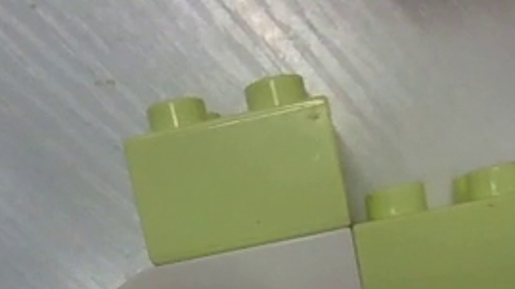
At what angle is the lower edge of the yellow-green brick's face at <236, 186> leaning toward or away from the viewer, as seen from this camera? 5 deg toward the viewer.
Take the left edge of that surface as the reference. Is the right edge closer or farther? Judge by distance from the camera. Closer.
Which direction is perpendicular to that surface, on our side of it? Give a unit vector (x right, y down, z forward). x=-0.12, y=-0.13, z=-0.98
